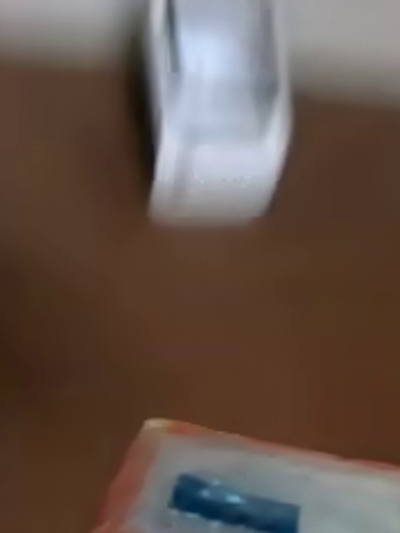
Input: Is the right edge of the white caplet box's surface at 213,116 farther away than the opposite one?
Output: Yes.
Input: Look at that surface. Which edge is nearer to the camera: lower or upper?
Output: Lower.
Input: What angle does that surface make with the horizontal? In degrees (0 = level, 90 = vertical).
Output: 16°.
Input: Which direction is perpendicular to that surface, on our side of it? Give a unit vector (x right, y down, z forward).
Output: x=0.35, y=-0.28, z=-0.89
